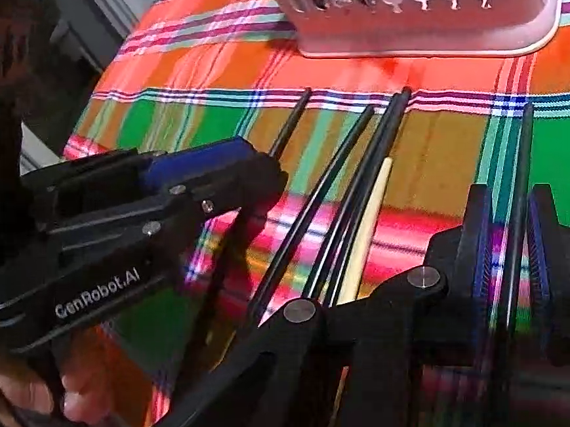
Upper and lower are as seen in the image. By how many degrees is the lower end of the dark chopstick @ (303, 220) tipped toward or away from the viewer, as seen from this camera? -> 0°
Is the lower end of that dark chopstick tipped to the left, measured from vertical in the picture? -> Yes
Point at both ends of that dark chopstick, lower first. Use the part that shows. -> (243, 335) and (372, 107)
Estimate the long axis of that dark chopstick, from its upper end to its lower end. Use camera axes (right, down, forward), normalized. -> x=-0.53, y=0.85, z=0.01
